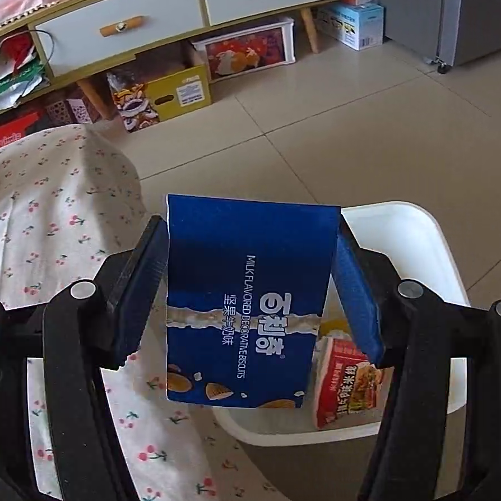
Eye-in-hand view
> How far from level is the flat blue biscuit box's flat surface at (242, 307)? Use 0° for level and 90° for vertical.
53°
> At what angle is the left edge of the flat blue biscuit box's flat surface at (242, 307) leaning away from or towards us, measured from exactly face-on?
0°
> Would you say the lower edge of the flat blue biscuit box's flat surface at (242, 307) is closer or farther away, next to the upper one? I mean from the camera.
farther away
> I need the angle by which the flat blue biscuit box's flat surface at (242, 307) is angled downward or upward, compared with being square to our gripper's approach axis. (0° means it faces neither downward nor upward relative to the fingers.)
upward by 13°
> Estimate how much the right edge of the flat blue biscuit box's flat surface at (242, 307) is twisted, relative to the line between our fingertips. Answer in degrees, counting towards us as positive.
0
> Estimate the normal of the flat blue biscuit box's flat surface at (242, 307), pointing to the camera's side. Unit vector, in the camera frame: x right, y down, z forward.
[0.01, 0.35, -0.94]
